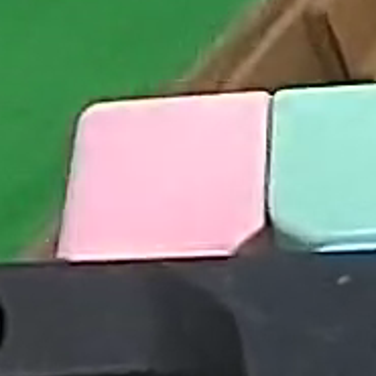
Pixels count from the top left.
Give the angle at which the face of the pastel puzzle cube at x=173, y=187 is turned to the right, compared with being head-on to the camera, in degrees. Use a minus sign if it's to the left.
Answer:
-2
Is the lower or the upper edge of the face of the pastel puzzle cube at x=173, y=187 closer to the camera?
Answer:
lower
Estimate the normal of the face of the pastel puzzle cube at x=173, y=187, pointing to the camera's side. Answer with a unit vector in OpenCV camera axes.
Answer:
[-0.02, -0.63, -0.77]
